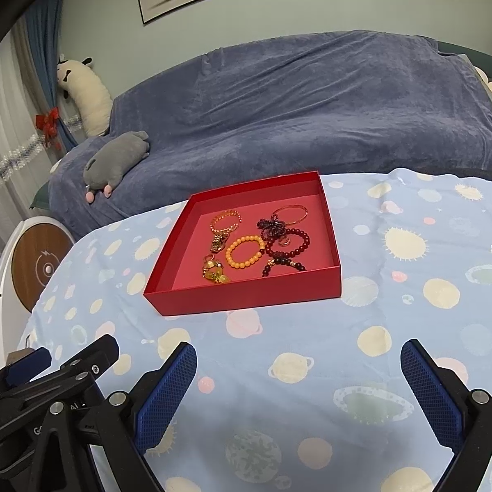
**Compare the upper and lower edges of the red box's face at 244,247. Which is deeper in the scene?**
the upper edge

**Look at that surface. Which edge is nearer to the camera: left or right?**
the right edge

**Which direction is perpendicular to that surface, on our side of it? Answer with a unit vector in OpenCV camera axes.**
(-0.28, -0.74, -0.61)

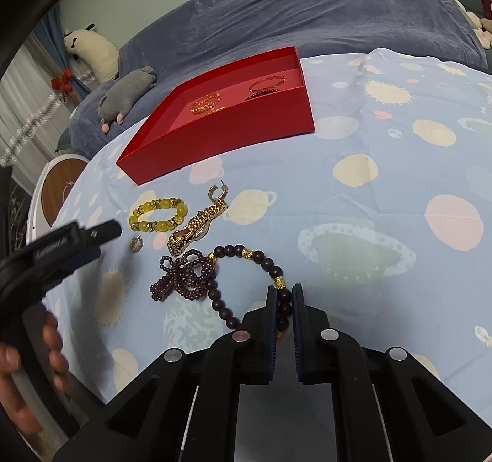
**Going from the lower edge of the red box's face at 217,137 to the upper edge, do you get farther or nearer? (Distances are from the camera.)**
nearer

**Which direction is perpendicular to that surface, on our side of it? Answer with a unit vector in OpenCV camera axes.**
(-0.07, 0.87, -0.49)

